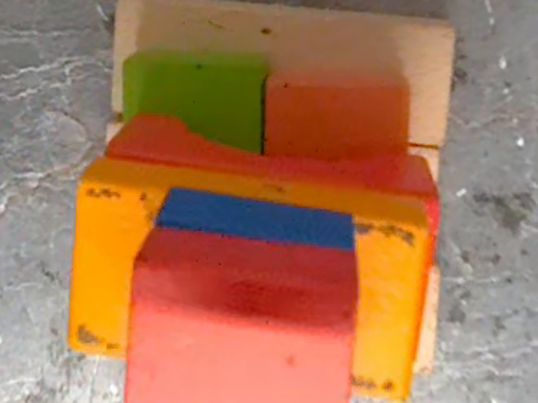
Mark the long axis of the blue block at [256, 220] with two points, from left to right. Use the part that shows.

[159, 206] and [355, 235]

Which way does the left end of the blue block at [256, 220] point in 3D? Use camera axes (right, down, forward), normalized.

[-0.99, -0.13, 0.07]

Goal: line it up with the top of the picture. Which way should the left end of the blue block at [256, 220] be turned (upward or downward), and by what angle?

Turn it down by 8°.

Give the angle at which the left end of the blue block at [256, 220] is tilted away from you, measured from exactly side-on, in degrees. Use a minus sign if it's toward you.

4

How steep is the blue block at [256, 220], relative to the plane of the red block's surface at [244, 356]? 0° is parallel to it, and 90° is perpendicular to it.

3°.

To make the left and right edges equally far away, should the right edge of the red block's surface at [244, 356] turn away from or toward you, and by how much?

Turn it away from me by 4°.

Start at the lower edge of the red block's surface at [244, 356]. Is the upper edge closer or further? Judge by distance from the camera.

Closer.

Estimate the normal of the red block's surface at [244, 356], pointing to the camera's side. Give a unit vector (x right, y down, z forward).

[-0.04, 0.28, -0.96]

